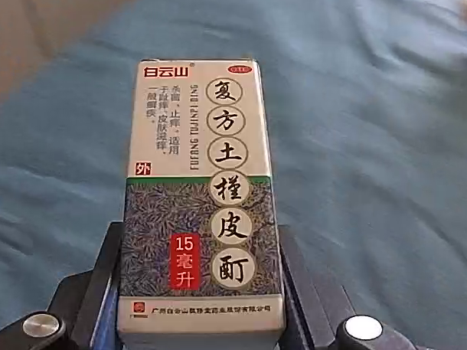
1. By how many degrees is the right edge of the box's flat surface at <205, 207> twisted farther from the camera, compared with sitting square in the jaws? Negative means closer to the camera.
-2
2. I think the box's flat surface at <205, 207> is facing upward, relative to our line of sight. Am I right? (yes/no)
Yes.
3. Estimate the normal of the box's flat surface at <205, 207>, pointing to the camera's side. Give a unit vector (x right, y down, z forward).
(0.04, -0.51, -0.86)
